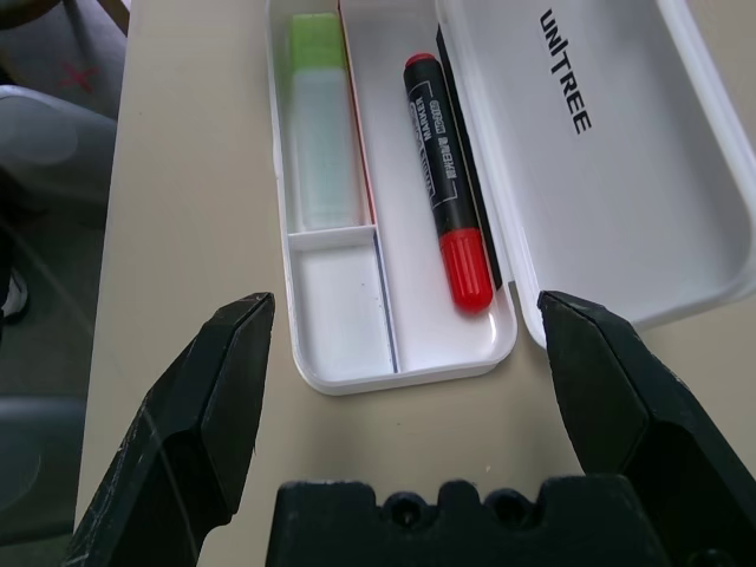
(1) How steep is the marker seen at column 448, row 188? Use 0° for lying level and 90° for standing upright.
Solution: 1°
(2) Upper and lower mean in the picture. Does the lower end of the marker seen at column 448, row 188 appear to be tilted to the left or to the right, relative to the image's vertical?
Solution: right
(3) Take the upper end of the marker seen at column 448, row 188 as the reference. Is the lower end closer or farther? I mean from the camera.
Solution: closer
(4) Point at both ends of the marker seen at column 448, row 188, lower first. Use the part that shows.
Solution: column 475, row 313 and column 419, row 53
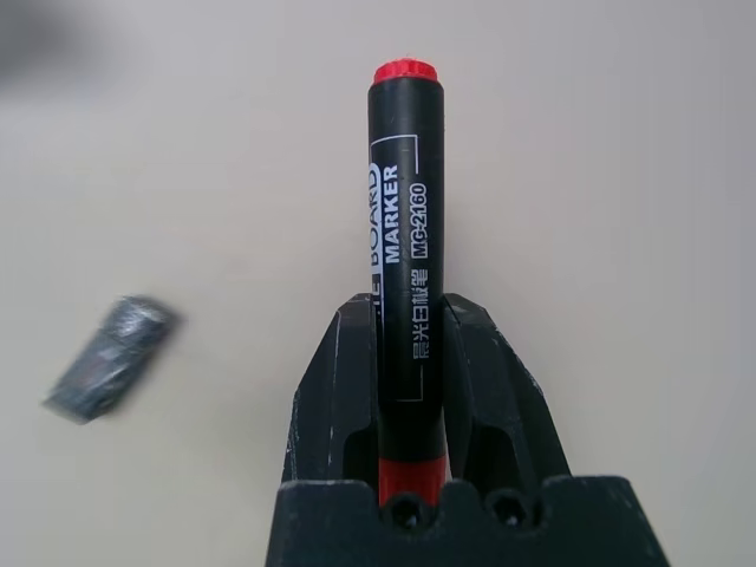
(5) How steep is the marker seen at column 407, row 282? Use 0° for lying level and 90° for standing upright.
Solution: 8°
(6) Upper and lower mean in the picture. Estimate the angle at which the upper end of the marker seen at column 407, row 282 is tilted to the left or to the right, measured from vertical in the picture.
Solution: 1° left
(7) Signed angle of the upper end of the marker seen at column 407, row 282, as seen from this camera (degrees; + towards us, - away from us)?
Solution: 0
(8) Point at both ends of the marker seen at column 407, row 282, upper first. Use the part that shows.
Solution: column 404, row 59 and column 410, row 505
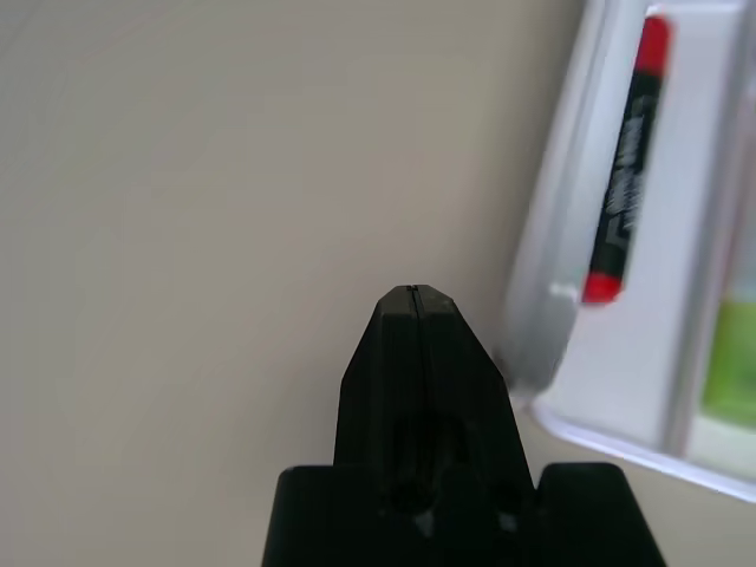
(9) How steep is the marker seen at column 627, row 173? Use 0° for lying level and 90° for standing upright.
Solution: 2°
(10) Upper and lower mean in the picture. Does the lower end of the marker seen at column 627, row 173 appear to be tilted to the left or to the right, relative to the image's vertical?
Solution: left
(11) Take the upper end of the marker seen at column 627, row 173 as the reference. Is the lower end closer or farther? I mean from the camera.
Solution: closer
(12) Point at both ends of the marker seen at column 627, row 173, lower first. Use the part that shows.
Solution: column 598, row 305 and column 662, row 16
